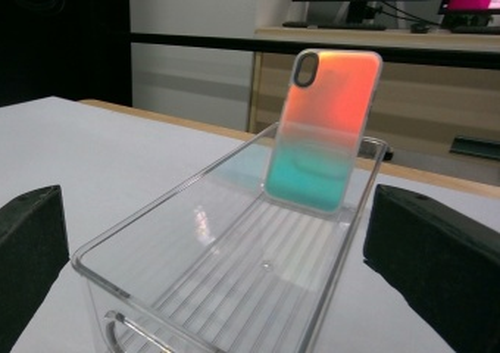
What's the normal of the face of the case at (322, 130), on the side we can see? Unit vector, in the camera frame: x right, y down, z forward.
(-0.32, 0.03, -0.95)
